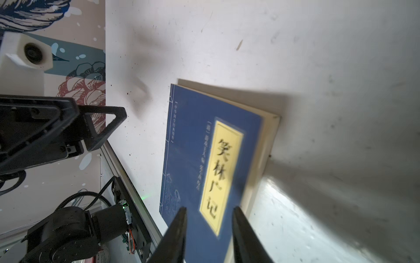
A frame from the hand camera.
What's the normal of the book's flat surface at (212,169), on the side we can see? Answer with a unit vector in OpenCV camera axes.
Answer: [-0.72, 0.09, -0.69]
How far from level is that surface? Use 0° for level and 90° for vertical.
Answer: 2°.
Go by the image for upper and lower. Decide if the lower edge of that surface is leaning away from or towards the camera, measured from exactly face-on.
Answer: Away.
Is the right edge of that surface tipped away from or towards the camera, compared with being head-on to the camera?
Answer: Towards.
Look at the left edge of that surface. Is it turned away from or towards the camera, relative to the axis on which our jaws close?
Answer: Away.
